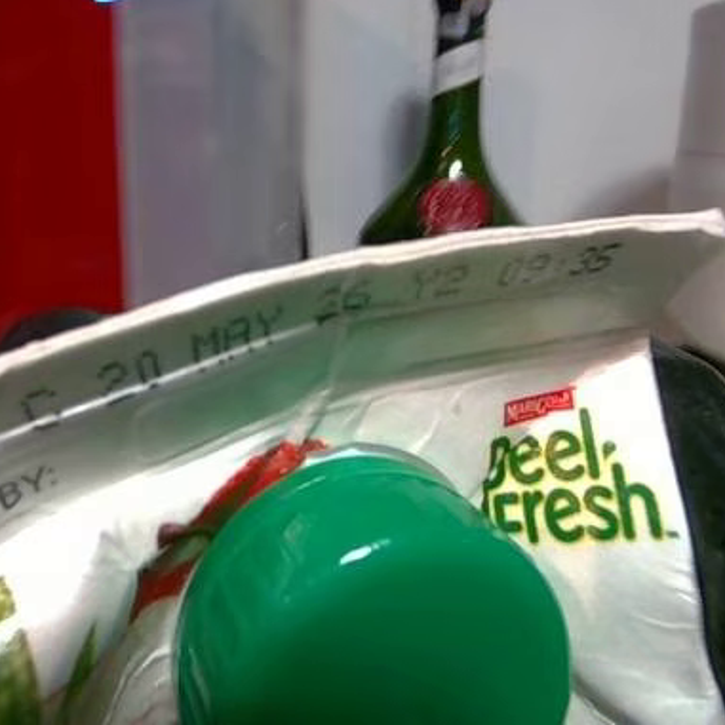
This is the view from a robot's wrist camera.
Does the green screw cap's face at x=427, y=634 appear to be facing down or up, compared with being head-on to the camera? Down
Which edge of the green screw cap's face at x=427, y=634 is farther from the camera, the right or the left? The right edge
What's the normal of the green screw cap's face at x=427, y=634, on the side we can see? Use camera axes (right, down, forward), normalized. x=0.28, y=0.25, z=-0.93
